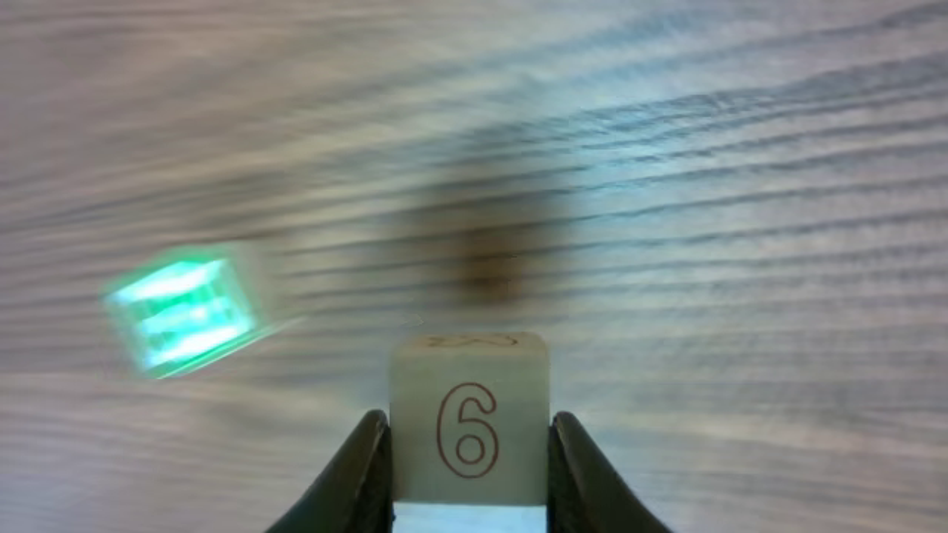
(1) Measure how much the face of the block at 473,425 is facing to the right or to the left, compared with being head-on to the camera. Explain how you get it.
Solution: Normal (right, down, forward): [-0.02, -0.08, -1.00]
Result: 1° to the left.
